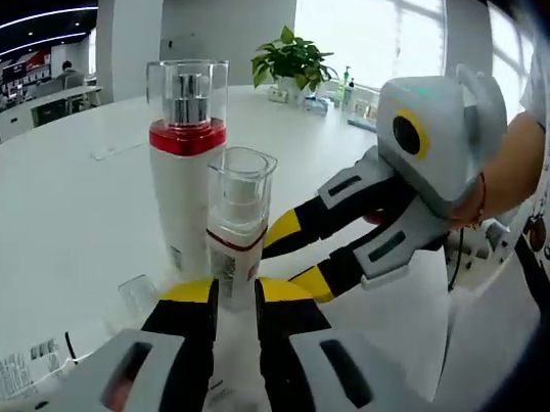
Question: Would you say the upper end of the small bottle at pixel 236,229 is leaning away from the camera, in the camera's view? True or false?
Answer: false

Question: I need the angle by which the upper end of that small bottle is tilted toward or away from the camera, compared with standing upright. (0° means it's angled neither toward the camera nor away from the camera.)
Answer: away by 8°

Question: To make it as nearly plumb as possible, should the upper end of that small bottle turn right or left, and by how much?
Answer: turn it right by 4°

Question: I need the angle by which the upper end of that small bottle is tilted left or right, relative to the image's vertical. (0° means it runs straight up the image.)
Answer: right by 1°

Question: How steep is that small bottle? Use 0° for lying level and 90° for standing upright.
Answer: 81°

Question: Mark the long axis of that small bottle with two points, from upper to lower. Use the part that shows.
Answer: 237,147 and 234,311

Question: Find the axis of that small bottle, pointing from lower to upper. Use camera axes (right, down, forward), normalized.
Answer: [0.09, -0.87, -0.49]

